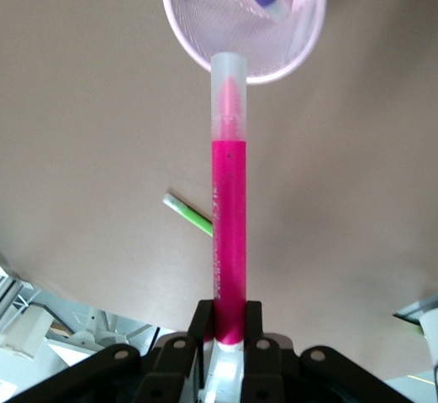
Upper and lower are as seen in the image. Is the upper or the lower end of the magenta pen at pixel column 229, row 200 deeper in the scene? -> lower
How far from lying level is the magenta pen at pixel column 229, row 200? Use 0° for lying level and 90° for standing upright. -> 42°
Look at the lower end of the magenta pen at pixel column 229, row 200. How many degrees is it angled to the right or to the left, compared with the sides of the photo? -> 1° right
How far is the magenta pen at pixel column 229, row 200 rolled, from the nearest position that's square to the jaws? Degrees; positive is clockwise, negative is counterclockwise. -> 0
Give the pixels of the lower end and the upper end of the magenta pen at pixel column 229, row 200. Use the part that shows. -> column 231, row 347 and column 227, row 52
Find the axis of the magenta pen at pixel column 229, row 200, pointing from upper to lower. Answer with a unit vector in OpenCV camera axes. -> x=0.02, y=0.99, z=0.13
